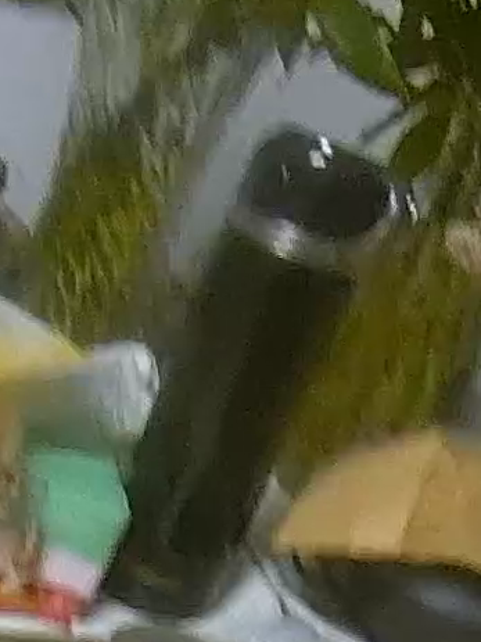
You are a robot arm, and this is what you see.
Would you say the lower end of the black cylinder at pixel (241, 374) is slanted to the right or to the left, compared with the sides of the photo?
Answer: To the left
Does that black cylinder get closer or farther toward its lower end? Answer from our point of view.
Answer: Farther
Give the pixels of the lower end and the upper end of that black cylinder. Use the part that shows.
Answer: (150, 612) and (335, 142)
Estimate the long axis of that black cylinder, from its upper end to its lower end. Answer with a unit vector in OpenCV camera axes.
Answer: [-0.34, 0.91, 0.25]
